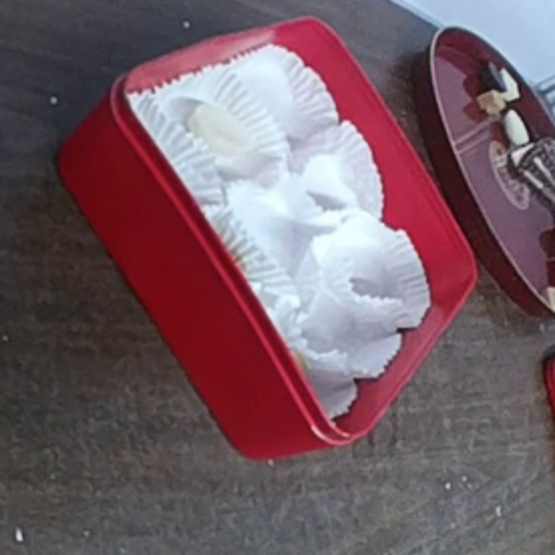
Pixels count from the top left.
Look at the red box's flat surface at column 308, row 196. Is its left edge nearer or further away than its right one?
Nearer
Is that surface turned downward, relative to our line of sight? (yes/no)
No
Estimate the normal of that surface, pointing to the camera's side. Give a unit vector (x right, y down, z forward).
[0.65, -0.32, -0.69]
